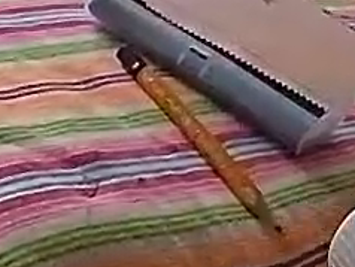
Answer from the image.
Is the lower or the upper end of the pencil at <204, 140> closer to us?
the lower end
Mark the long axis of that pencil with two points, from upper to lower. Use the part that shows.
<122, 47> and <281, 236>
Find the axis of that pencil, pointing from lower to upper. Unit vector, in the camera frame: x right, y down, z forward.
(-0.53, -0.61, 0.59)
